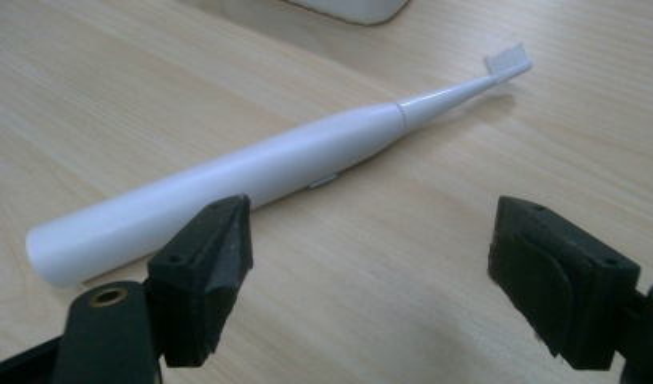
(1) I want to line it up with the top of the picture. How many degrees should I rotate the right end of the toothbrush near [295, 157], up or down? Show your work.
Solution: Ends: right [531, 65]; left [30, 261]
Result: turn it 21° down
